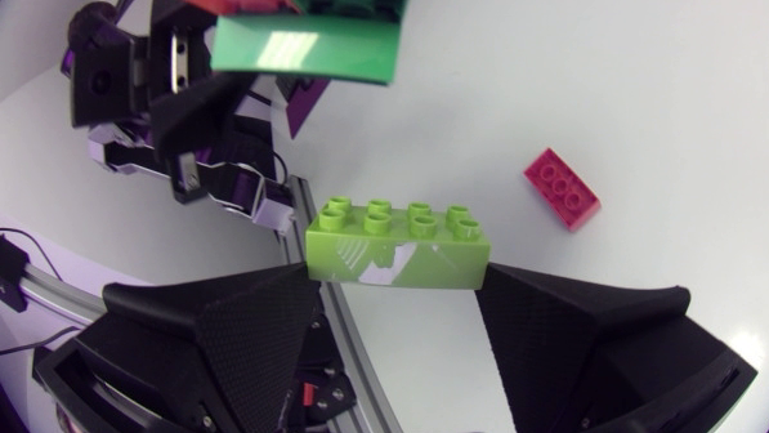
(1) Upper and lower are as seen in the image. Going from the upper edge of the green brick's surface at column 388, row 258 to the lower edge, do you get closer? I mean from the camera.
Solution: no
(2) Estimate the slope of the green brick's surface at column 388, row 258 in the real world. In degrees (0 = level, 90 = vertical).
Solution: 55 deg
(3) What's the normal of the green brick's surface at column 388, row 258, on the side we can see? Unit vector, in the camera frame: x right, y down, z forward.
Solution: [-0.04, 0.28, -0.96]
